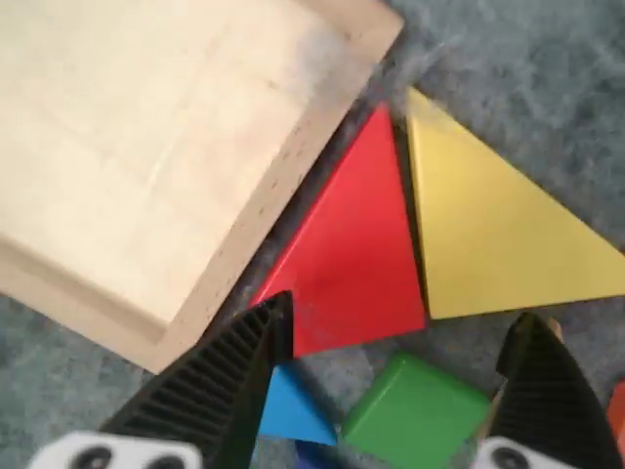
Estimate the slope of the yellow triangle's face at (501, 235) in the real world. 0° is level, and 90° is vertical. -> 1°
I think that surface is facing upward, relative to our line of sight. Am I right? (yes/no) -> no
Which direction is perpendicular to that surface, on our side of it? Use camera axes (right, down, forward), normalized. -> [-0.01, 0.26, -0.97]
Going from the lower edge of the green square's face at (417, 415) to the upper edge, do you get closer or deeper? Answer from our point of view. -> closer
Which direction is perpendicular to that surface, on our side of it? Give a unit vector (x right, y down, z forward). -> [0.01, 0.27, -0.96]
